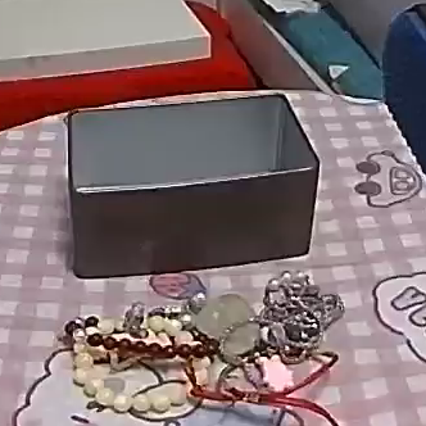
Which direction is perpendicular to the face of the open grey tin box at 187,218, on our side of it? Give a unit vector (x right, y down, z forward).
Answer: x=0.18, y=0.60, z=-0.78
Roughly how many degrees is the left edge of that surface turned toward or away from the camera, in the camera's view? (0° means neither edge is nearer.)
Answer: 11 degrees toward the camera.
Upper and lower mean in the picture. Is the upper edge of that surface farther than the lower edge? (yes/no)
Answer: No.
